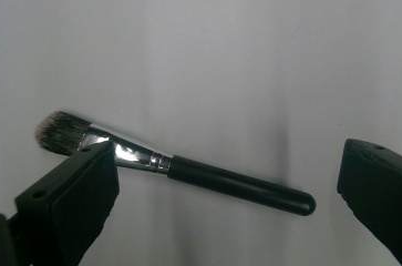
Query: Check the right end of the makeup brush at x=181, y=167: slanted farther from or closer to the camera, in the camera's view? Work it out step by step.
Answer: Ends: right x=314, y=209; left x=39, y=122
Axis, left to right (right, down, forward): x=0.95, y=0.29, z=-0.10
Result: closer to the camera
